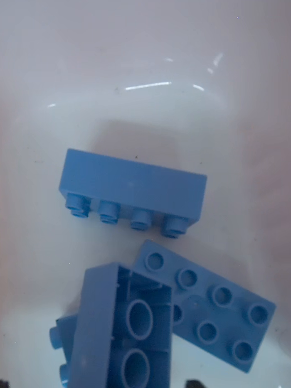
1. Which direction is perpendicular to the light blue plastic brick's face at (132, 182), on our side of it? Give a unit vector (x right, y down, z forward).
[0.09, -0.25, -0.96]
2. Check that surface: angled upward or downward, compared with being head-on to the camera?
Up.
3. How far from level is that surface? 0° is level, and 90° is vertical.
0 degrees.
